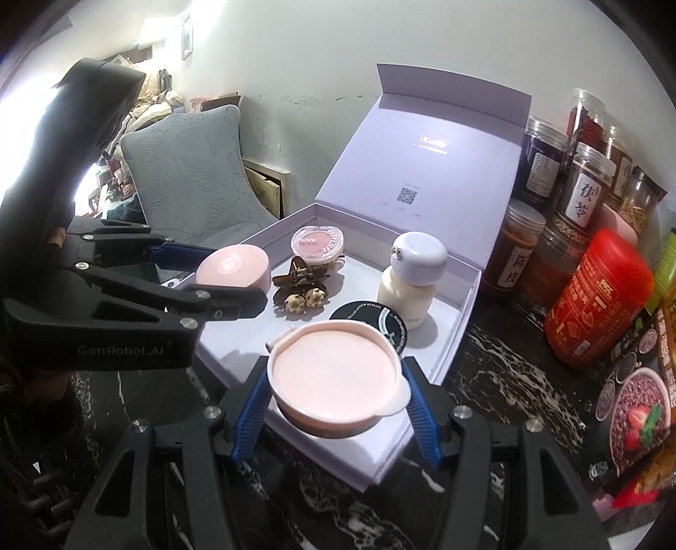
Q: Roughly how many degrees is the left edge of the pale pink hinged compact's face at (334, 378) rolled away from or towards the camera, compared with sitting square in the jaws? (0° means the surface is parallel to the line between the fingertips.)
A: 2° towards the camera
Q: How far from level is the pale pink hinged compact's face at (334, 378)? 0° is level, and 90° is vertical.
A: 8°
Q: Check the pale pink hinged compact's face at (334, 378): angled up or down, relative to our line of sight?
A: Up
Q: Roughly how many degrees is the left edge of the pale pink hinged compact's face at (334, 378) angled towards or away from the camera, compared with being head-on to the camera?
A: 2° towards the camera
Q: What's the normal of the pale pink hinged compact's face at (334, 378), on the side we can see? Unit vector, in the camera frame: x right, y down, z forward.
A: (0.04, -0.83, -0.55)
